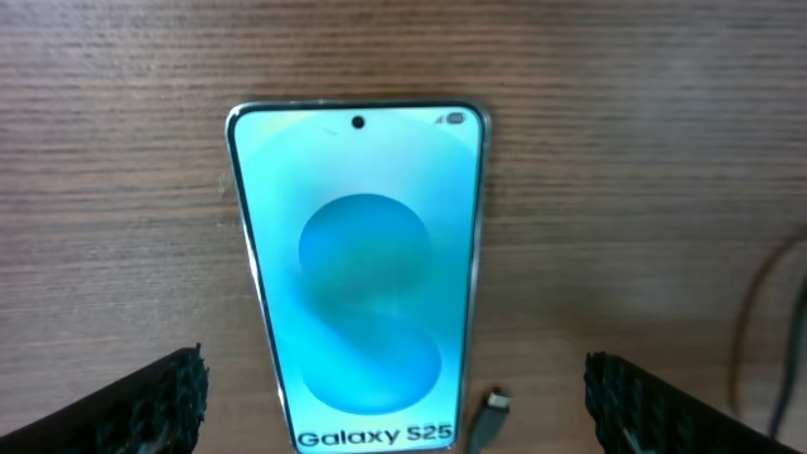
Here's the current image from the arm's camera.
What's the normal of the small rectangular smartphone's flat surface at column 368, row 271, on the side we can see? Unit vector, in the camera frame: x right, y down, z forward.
(0.08, 0.45, -0.89)
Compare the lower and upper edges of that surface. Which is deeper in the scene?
Lower
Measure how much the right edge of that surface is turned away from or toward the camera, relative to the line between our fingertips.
5° away
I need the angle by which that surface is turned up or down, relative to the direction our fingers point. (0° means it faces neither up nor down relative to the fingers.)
1° down
